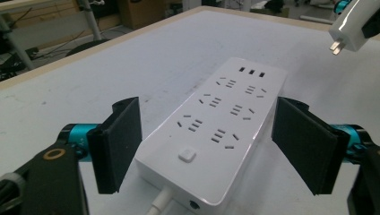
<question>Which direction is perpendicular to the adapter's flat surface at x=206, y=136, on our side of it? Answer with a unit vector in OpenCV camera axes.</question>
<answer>(-0.02, -0.76, -0.65)</answer>
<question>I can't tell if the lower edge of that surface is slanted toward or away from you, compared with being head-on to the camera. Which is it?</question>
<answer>toward</answer>
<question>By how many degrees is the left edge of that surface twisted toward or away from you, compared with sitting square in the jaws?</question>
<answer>1° away</answer>
